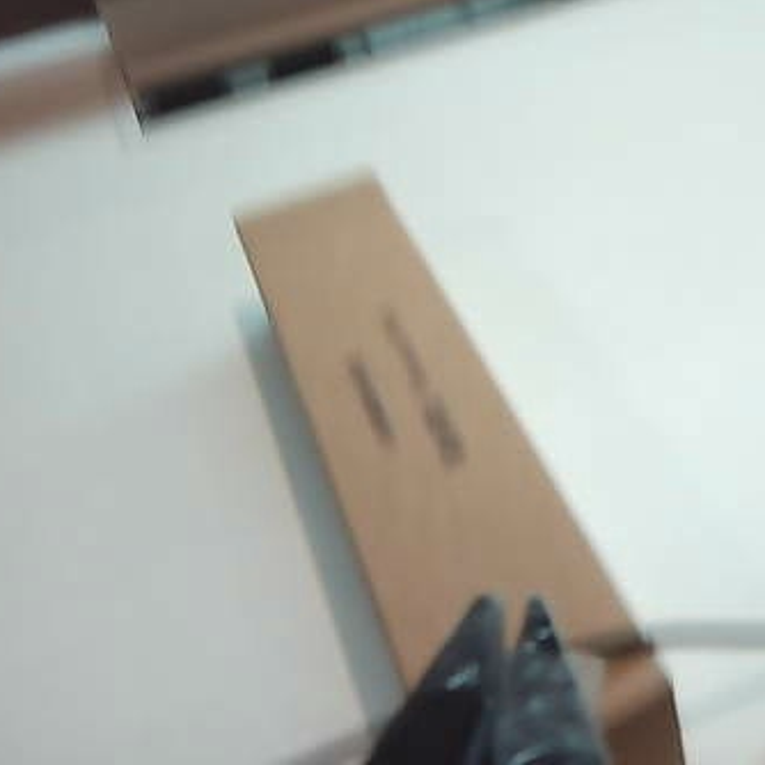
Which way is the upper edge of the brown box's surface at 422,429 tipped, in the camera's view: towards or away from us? away from us
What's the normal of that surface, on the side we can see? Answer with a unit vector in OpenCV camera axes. [-0.23, -0.68, -0.70]
